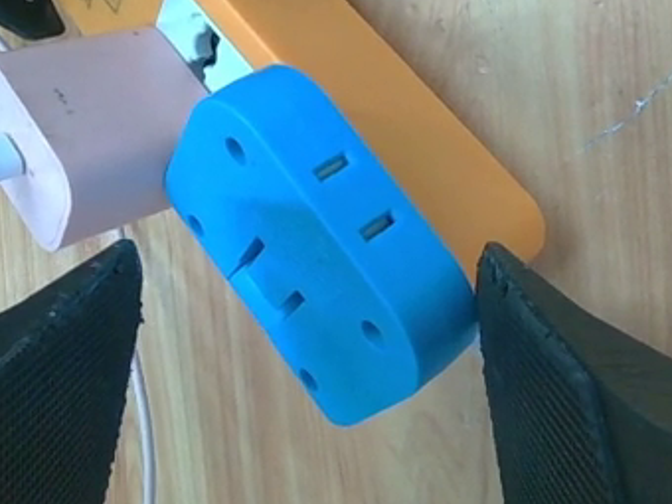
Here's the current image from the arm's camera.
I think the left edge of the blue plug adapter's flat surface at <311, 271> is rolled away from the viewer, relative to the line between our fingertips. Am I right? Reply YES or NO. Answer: YES
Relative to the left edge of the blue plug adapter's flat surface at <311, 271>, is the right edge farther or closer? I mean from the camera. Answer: closer
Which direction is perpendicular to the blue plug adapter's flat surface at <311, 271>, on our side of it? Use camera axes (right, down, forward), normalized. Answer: (-0.67, 0.44, -0.60)
